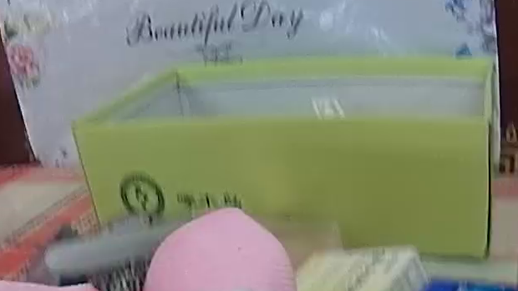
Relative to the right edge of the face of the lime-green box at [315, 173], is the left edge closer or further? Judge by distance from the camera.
Further
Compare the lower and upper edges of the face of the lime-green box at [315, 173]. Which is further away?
Lower
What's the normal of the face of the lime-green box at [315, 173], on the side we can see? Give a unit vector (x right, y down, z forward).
(-0.35, 0.37, -0.86)
